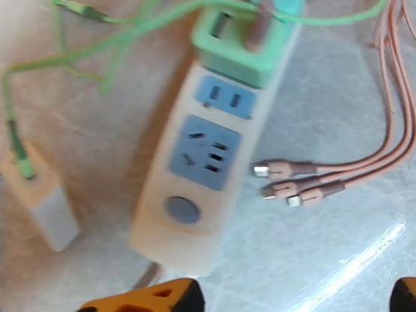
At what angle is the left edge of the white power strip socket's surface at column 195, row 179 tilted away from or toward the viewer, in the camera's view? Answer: 7 degrees away
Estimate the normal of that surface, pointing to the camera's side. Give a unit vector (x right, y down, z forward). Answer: (-0.07, -0.05, -1.00)
